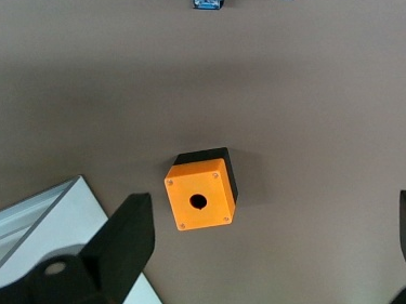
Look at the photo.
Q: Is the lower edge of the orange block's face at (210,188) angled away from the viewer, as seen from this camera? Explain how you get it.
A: Normal (right, down, forward): (-0.20, 0.45, -0.87)
Result: Yes.
